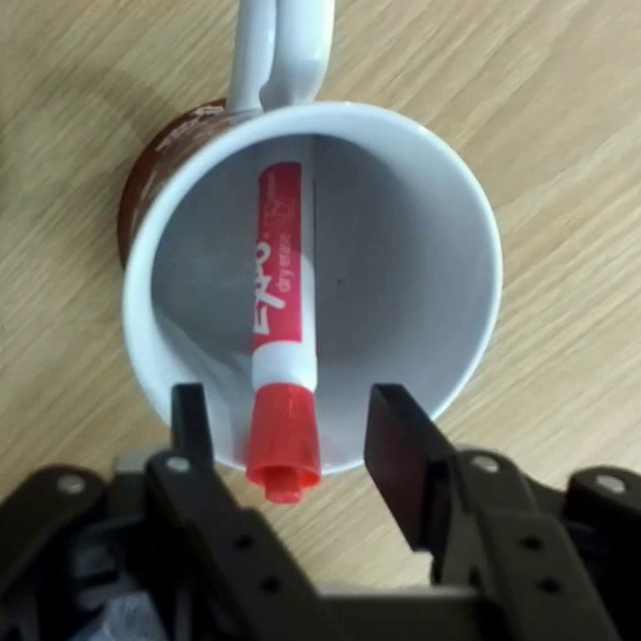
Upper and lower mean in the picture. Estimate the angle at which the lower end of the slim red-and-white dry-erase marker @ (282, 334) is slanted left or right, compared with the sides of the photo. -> 1 deg right
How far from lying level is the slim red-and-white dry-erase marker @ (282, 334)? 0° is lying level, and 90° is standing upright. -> 48 deg
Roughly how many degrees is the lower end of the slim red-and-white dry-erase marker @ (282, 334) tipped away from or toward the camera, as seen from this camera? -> 30 deg toward
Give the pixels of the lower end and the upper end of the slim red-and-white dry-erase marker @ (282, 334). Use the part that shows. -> (284, 503) and (280, 163)
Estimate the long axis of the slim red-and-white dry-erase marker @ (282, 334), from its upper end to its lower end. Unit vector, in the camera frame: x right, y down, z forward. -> (0.04, 0.87, -0.49)
